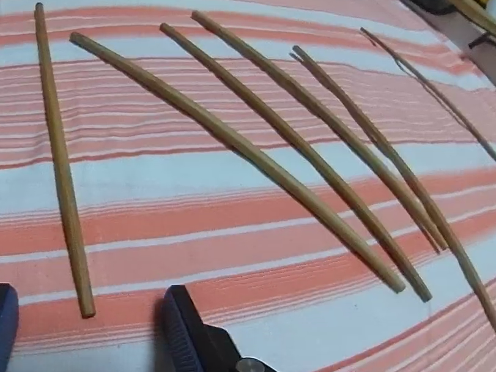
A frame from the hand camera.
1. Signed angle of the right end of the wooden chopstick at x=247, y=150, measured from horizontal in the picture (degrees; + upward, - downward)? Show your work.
Ends: right x=403, y=290; left x=72, y=33
Result: -38
